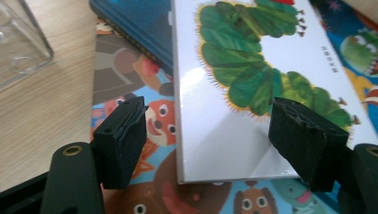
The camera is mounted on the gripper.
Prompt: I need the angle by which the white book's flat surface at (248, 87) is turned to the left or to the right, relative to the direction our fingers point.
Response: 14 degrees to the right.

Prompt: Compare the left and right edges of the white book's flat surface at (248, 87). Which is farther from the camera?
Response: The right edge.

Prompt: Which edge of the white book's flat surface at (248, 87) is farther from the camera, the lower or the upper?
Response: The upper edge.

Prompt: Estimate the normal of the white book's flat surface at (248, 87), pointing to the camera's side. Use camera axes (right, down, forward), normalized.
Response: x=0.19, y=-0.41, z=-0.89

